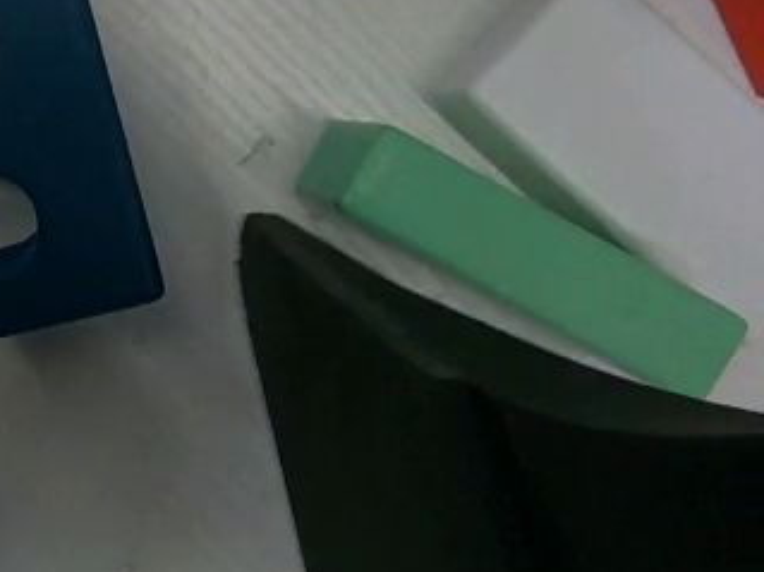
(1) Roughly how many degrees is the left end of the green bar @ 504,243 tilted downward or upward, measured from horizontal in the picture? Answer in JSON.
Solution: {"direction": "up", "degrees": 29}
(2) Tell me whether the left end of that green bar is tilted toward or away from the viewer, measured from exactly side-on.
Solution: toward
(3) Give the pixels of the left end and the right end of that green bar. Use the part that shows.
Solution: 320,141 and 726,366
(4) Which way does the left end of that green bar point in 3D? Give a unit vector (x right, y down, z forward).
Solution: (-0.81, -0.46, -0.36)
